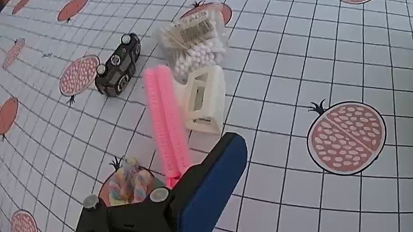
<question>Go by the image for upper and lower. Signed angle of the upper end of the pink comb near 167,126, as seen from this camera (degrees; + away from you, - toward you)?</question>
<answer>12</answer>
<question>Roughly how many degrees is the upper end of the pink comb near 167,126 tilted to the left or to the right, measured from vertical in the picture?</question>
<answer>left by 12°</answer>
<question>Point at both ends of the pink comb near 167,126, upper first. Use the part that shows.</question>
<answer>157,65 and 183,185</answer>
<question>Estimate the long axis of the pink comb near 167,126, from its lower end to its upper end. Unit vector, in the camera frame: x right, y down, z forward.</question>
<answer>[-0.23, -0.95, 0.21]</answer>
